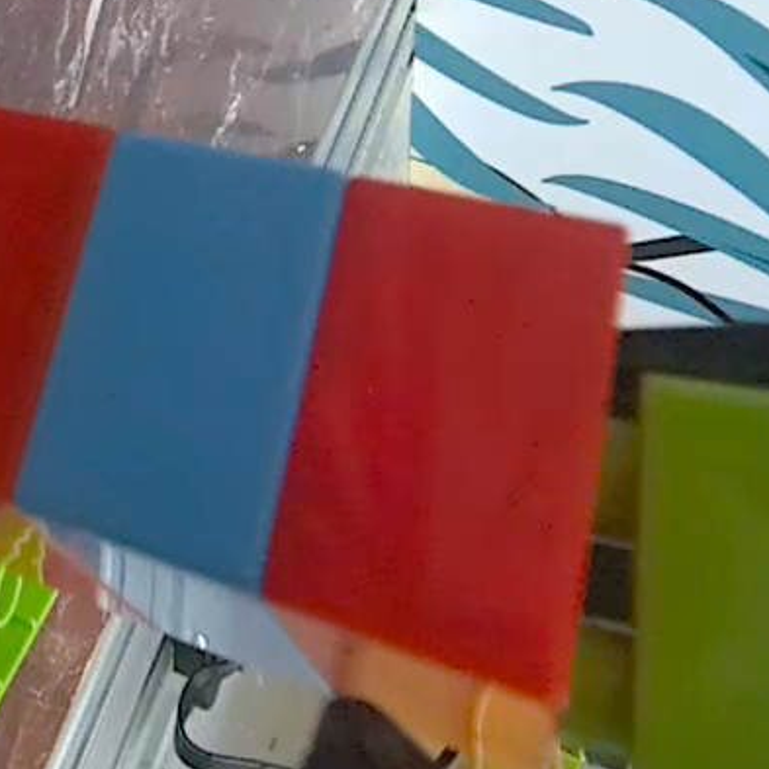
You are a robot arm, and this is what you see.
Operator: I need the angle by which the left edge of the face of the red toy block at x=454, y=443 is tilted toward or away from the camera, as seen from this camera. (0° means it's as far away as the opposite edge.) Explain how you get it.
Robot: Normal (right, down, forward): x=0.06, y=-0.18, z=-0.98
Result: 6° toward
